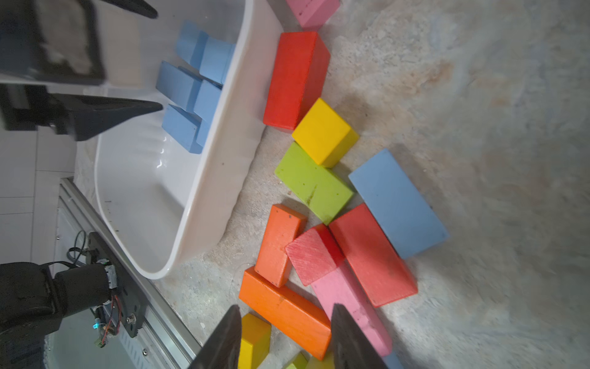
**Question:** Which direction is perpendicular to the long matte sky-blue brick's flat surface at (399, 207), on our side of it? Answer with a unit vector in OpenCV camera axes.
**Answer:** x=-0.48, y=0.01, z=-0.88

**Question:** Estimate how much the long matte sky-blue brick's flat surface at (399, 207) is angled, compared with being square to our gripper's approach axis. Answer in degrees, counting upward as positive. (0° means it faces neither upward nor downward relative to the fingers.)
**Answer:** 23

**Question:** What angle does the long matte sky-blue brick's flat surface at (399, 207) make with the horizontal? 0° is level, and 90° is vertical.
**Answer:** 1 deg

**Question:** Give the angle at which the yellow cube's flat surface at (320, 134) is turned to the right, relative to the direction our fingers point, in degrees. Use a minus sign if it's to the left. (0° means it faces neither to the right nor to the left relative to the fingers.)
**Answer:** -29

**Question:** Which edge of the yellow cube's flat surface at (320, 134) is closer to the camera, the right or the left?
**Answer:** Right

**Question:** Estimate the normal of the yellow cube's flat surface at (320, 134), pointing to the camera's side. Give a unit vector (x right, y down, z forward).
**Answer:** x=-0.44, y=0.06, z=-0.90

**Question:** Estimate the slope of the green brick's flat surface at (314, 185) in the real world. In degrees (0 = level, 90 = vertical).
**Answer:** 1 deg

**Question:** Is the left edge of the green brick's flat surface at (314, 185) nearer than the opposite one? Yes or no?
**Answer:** No

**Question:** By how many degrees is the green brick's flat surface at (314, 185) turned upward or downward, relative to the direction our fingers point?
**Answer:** Up by 22 deg

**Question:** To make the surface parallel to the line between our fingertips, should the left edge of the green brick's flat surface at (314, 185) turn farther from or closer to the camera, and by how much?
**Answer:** Turn it closer to the camera by 29 deg

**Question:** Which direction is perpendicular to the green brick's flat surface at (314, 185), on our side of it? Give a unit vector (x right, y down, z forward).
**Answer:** x=-0.45, y=0.02, z=-0.89

